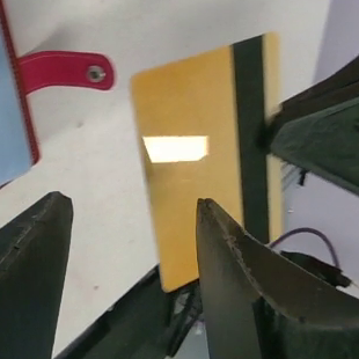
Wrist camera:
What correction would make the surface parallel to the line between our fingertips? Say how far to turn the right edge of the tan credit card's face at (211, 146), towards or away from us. Turn it 24 degrees towards us.
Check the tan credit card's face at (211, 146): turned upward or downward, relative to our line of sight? Downward.
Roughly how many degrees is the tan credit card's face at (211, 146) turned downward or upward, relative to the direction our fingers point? 29 degrees upward.
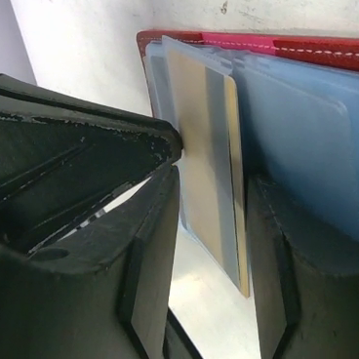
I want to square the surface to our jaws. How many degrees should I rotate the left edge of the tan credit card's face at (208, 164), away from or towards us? Turn it 58 degrees towards us.
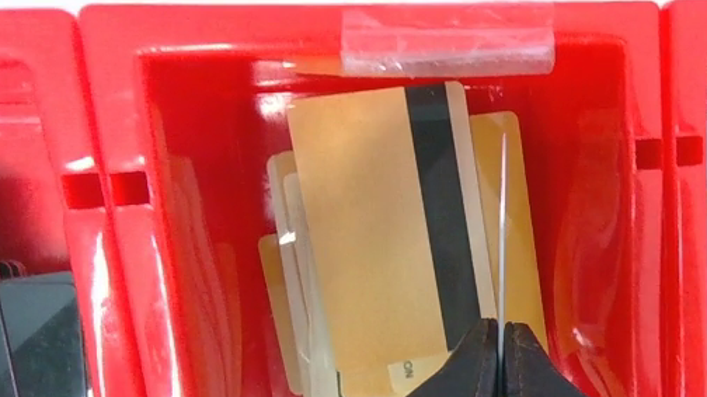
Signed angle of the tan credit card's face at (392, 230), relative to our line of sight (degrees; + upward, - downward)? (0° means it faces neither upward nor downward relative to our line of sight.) -6
